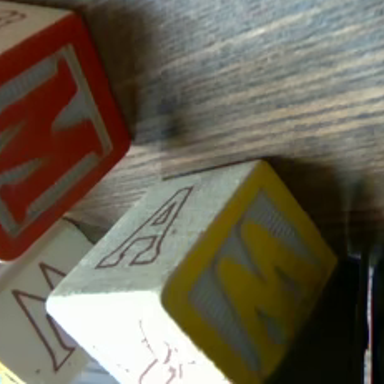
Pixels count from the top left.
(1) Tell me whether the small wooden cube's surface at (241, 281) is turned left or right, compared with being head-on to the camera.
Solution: Right.
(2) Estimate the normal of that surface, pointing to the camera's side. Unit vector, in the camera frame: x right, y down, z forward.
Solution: (0.57, -0.12, -0.81)
